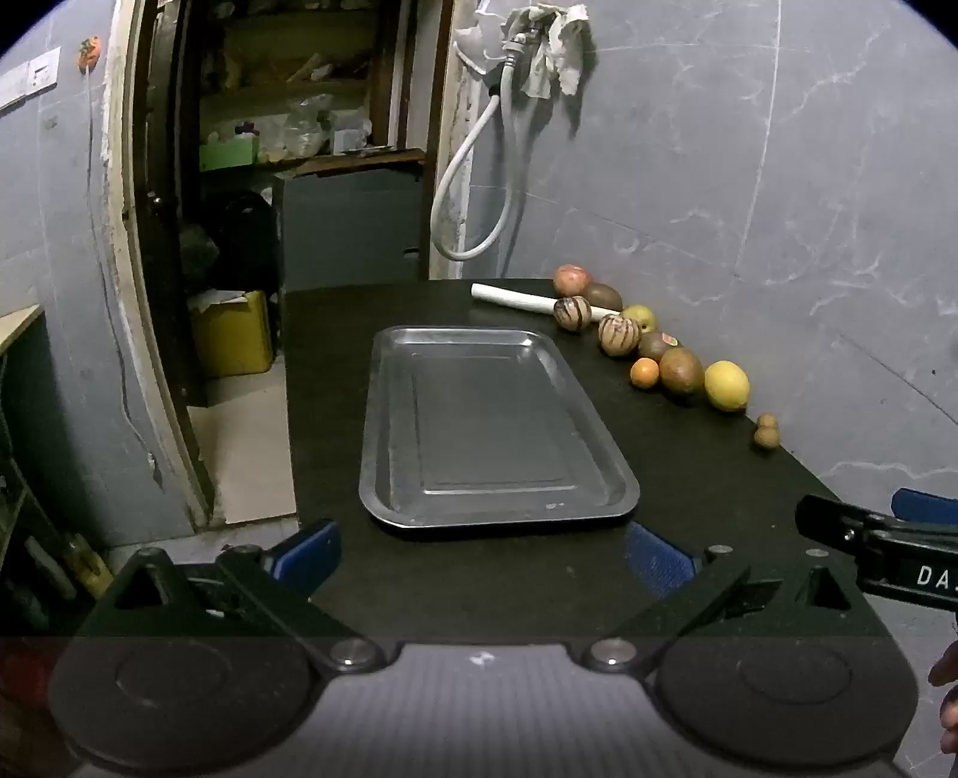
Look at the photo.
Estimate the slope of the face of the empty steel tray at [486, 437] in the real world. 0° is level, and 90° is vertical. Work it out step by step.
Normal (right, down, forward): (0.09, -0.85, -0.53)
Up: (0.10, -0.85, -0.52)
Result: 1 degree
